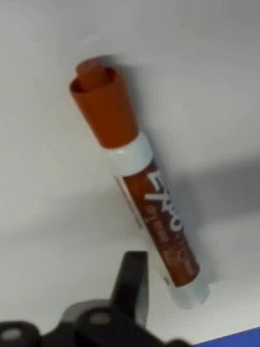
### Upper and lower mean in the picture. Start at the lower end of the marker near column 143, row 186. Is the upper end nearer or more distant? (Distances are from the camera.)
nearer

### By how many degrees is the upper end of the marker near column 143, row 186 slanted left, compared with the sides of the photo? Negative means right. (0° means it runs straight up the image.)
25

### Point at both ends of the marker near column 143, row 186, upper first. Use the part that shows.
column 86, row 60 and column 198, row 305

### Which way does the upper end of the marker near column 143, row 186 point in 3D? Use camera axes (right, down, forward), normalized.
(-0.36, -0.77, -0.53)

